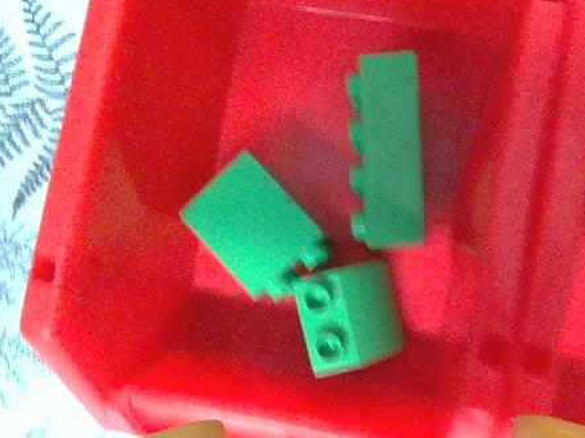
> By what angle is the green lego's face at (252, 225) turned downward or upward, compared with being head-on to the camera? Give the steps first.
Normal (right, down, forward): [-0.19, -0.11, -0.98]
Result: Up by 6 degrees
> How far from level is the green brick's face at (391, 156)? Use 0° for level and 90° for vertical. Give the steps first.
Normal (right, down, forward): [-0.25, -0.11, -0.96]
Up: [-0.23, -0.10, -0.97]
Result: 1 degree
